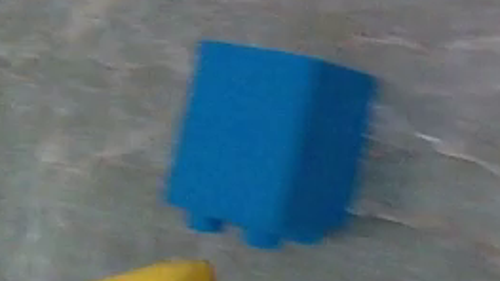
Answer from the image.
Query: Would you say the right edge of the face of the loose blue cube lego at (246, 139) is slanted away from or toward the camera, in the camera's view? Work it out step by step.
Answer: Normal (right, down, forward): (-0.59, -0.08, -0.80)
Result: toward the camera
